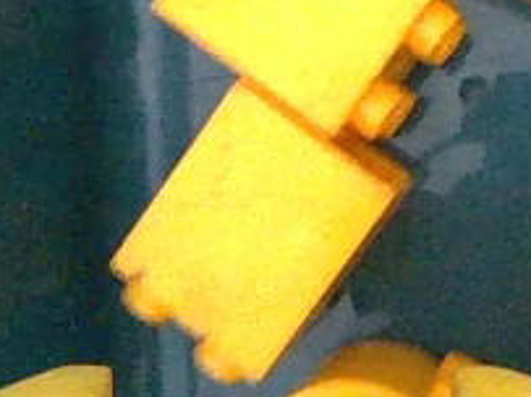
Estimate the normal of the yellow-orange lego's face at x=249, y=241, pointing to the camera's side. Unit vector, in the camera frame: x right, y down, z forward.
x=-0.23, y=0.09, z=-0.97
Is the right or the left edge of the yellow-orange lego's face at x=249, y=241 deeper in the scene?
Left
